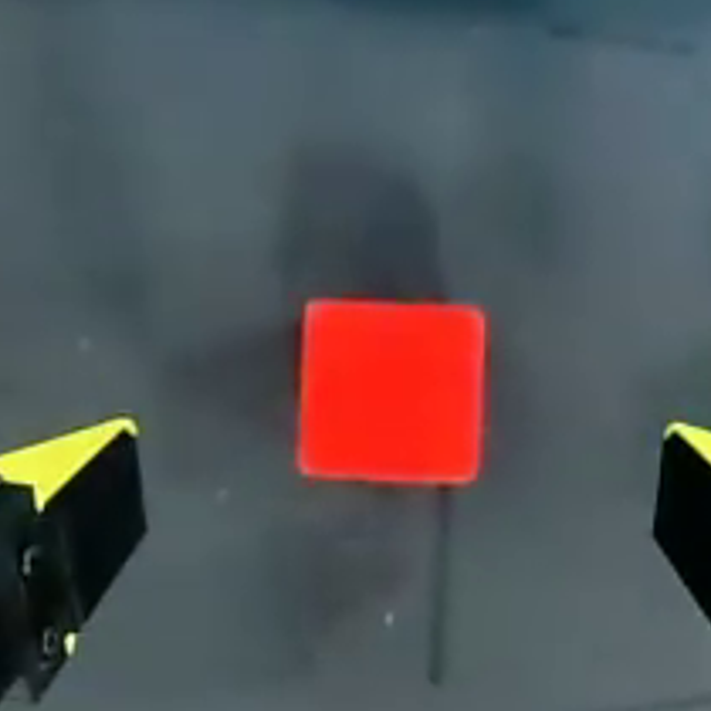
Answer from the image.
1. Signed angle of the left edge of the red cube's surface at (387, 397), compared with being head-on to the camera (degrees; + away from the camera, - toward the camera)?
-3
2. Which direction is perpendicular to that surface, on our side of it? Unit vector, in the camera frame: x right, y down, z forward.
x=0.01, y=-0.02, z=-1.00
